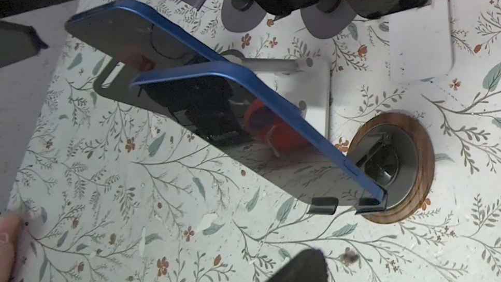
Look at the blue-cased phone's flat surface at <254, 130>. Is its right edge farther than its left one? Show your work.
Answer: Normal (right, down, forward): (-0.40, 0.84, -0.36)
Result: No.
